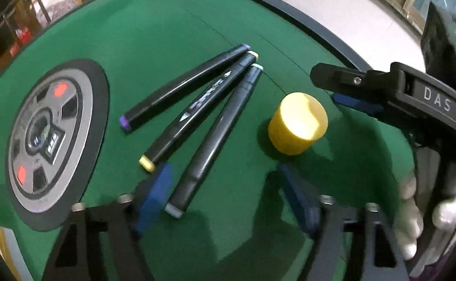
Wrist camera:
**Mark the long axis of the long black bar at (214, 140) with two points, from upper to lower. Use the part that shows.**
(258, 64) and (171, 215)

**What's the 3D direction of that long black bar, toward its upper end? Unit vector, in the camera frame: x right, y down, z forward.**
(0.44, -0.82, 0.36)

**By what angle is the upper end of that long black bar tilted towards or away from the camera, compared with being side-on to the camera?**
away by 25 deg

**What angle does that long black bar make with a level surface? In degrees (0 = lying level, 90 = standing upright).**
1 deg

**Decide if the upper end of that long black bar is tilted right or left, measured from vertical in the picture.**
right

